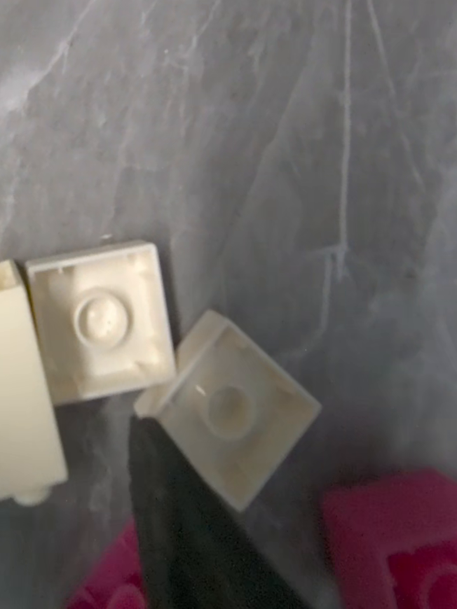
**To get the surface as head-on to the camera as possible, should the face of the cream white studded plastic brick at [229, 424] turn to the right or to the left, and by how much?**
Turn it left by 29 degrees

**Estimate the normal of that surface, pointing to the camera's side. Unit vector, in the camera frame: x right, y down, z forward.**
[0.47, 0.23, -0.86]

